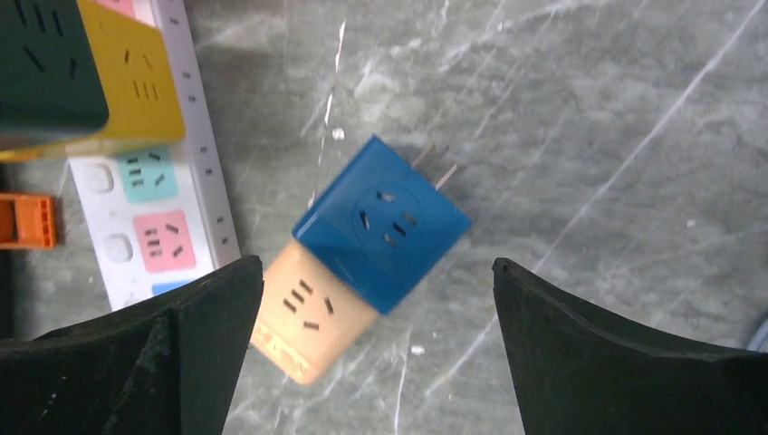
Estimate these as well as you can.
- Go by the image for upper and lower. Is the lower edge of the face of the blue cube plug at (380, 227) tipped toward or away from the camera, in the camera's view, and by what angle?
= 7 degrees away from the camera
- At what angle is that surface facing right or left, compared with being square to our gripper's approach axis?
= 2 degrees left
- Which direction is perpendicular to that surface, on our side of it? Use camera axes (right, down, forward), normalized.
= x=-0.05, y=0.10, z=-0.99
